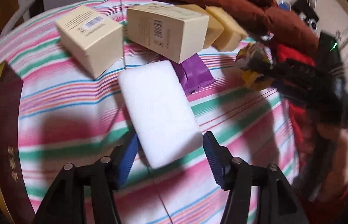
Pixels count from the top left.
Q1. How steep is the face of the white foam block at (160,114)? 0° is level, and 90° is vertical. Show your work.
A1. Normal (right, down, forward): [0.25, -0.12, -0.96]
Up: [0.29, -0.36, -0.89]
Result: 15°

